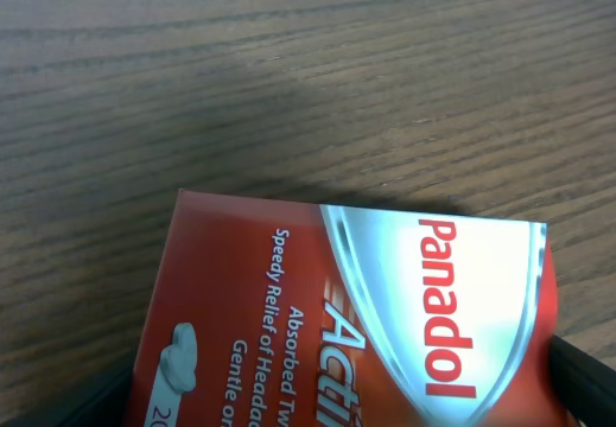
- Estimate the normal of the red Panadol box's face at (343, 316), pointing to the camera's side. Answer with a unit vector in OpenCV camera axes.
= (-0.05, -0.36, -0.93)
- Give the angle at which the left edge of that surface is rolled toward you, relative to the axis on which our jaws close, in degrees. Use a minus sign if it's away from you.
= 1
